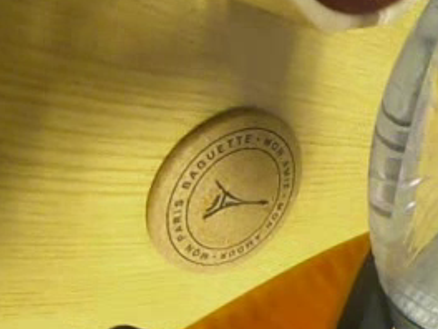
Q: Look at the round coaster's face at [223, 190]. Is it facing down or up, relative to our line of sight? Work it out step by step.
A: Normal (right, down, forward): x=0.65, y=0.34, z=-0.68
Result: Down.
